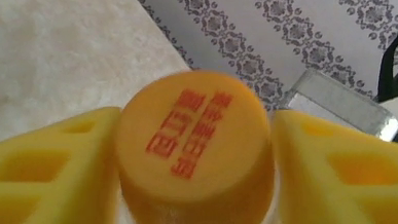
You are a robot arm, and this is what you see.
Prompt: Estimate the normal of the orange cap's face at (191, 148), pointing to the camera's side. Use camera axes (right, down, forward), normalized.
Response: x=-0.06, y=-0.53, z=-0.84

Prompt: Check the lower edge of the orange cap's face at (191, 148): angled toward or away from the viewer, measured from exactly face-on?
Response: toward the viewer

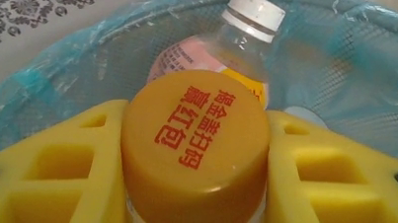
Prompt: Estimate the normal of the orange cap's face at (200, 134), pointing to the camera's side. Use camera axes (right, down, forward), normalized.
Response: x=0.04, y=-0.61, z=-0.79

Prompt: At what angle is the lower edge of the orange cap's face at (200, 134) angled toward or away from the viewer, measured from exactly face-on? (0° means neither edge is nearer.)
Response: toward the viewer by 34 degrees

